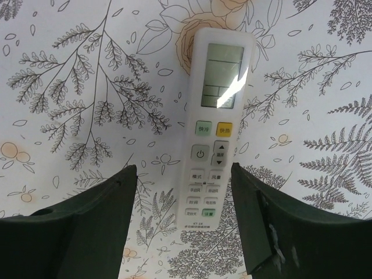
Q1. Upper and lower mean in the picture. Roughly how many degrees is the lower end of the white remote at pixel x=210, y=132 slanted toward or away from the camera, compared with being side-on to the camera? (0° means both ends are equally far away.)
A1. 26 deg away.

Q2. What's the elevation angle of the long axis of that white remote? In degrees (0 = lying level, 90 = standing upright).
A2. 1 deg.

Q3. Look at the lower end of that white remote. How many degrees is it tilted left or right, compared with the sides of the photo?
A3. 7 deg left.

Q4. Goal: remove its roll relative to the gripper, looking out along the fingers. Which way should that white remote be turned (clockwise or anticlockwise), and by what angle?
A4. Turn it 5 deg anticlockwise.

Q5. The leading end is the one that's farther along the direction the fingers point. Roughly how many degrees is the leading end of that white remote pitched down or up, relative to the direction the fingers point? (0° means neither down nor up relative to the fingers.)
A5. 64 deg up.

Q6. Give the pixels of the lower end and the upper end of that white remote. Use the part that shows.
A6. x=197, y=232 and x=224, y=29

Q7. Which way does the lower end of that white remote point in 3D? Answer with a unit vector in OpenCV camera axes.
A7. (-0.08, 0.91, 0.40)

